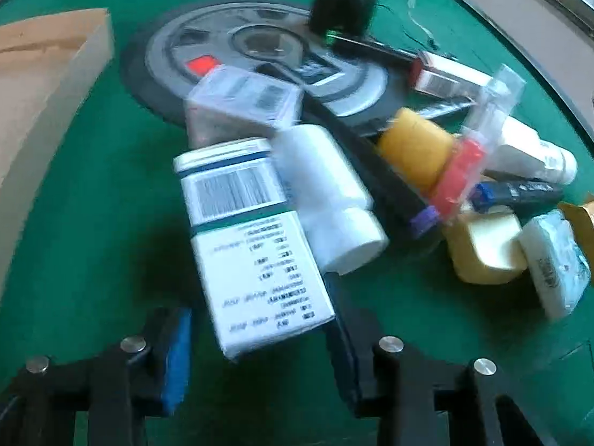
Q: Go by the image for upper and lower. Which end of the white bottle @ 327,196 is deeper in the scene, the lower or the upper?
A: Upper.
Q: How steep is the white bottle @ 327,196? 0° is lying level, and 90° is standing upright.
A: 1 deg.
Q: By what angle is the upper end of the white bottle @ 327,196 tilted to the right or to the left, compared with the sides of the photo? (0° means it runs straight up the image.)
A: 24 deg left.
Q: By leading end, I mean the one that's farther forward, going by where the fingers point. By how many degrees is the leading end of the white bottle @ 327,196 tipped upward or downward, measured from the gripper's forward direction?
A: 41 deg up.
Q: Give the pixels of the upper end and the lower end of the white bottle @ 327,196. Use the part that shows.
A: 293,125 and 358,268
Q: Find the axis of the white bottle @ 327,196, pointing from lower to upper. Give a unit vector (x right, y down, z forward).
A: [-0.32, -0.84, 0.44]
